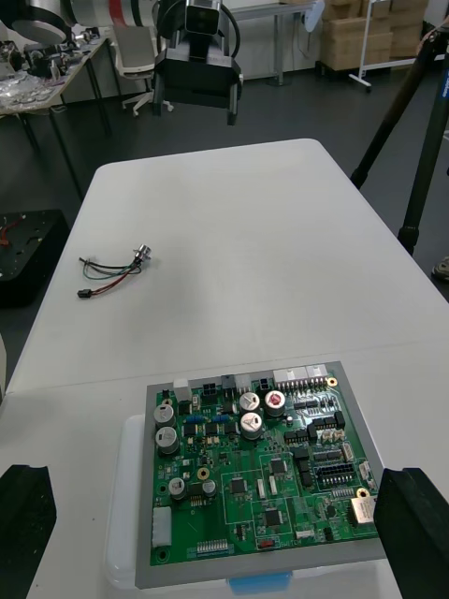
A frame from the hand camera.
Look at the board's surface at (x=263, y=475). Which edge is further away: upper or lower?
Upper.
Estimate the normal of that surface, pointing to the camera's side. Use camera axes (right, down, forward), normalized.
[-0.09, -0.71, -0.70]
